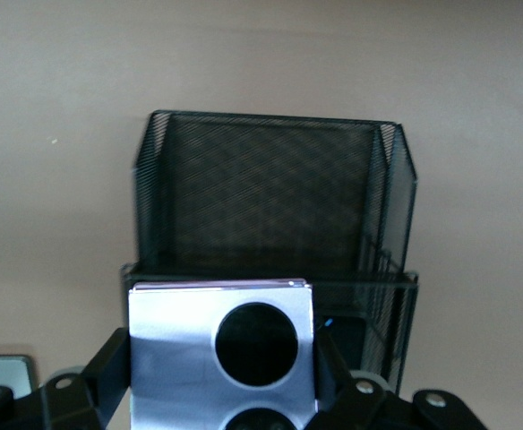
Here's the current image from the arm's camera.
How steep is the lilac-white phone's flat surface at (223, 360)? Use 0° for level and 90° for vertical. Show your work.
Normal (right, down, forward): (-0.02, -0.08, -1.00)
Up: (0.04, 0.24, -0.97)
Result: 19°
